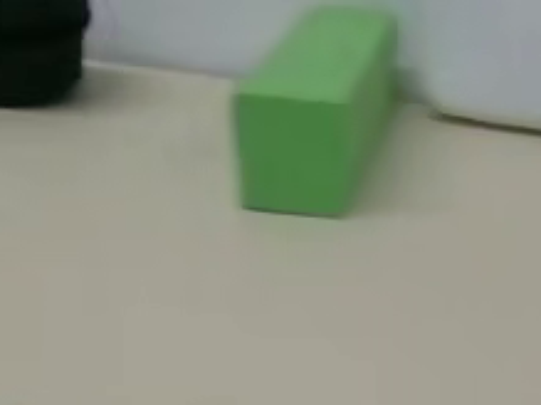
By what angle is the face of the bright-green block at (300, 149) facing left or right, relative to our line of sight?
Left by 12 degrees.
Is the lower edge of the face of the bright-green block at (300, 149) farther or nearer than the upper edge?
Farther.
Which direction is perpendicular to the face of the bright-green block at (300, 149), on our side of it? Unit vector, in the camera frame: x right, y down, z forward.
x=-0.22, y=0.28, z=-0.94
